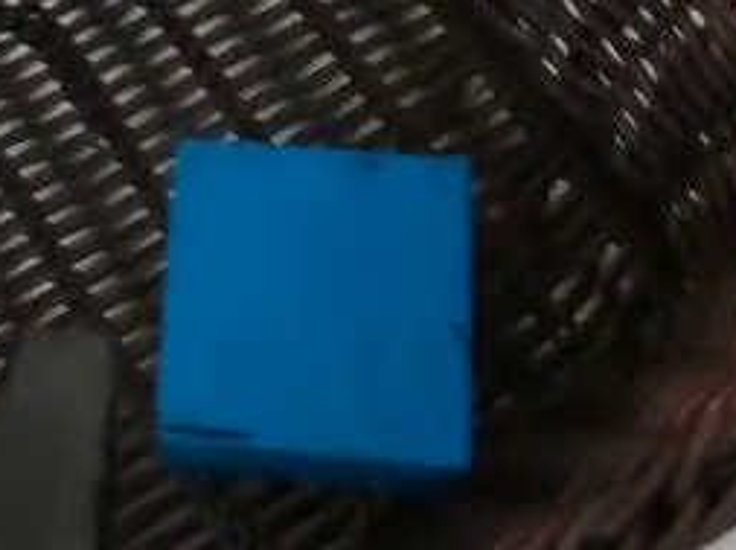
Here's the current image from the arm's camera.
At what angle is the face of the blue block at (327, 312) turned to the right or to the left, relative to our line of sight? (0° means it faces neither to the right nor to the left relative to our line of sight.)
0 degrees
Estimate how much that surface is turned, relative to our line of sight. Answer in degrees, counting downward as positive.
-12
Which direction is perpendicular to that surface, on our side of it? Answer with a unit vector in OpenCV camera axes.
x=0.02, y=-0.22, z=-0.97
